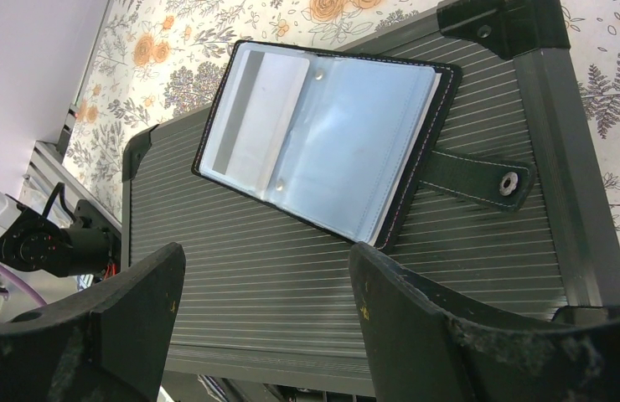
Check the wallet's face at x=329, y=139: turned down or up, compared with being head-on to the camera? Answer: Up.
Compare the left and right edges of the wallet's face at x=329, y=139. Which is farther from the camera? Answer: Left.
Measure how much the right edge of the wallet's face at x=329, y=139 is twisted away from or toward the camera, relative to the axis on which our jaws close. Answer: Toward by 32 degrees.
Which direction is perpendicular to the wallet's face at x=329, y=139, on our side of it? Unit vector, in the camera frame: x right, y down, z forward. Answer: x=-0.45, y=-0.09, z=-0.89
